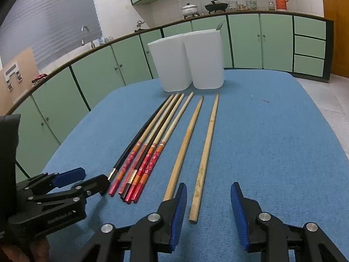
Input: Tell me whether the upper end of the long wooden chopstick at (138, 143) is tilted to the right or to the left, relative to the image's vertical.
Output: To the right
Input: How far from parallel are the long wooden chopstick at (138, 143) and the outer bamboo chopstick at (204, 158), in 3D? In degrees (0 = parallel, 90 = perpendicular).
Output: 3 degrees
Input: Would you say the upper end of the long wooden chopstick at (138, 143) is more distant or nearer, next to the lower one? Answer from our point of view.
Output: More distant
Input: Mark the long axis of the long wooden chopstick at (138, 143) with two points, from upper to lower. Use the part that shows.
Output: (172, 95) and (110, 194)
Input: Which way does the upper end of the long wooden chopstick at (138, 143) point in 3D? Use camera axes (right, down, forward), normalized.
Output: x=0.33, y=-0.64, z=0.70
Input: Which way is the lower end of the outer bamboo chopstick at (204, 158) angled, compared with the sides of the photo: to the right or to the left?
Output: To the left
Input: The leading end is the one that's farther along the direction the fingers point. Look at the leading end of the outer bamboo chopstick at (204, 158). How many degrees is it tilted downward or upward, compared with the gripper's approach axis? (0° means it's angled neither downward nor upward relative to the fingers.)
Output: Upward by 29 degrees
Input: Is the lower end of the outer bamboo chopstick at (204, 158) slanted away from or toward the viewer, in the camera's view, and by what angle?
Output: Toward the viewer by 51 degrees
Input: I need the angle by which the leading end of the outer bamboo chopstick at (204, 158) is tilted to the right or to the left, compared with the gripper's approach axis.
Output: To the right by 8 degrees
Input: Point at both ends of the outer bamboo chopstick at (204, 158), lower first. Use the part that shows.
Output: (192, 223) and (217, 93)
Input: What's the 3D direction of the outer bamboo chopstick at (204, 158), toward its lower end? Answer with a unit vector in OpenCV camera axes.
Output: x=-0.28, y=0.62, z=-0.73
